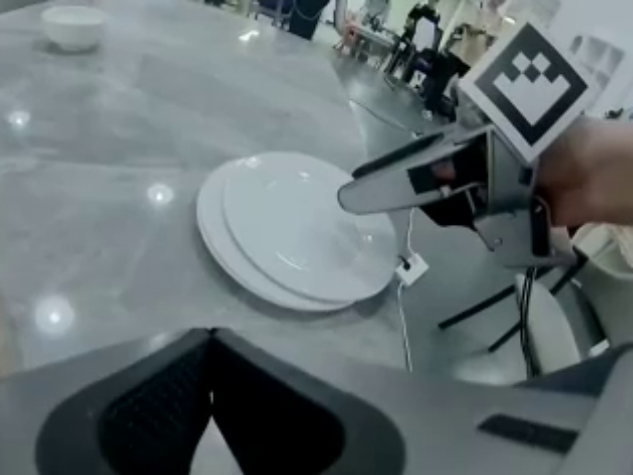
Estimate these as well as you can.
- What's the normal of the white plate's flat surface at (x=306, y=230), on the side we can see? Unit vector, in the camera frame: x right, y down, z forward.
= x=0.48, y=-0.56, z=-0.68
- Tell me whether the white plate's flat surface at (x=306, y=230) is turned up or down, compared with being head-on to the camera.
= Up
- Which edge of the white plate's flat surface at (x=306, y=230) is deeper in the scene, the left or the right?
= The right edge
